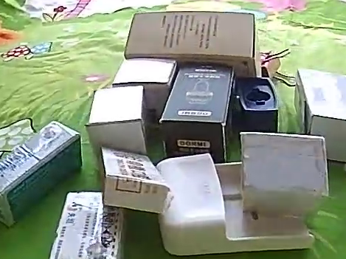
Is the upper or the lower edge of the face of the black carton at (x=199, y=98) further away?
The upper edge.

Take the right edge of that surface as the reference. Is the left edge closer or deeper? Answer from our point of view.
Deeper.

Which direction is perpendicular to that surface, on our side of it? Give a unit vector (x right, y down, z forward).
x=-0.12, y=-0.83, z=-0.55

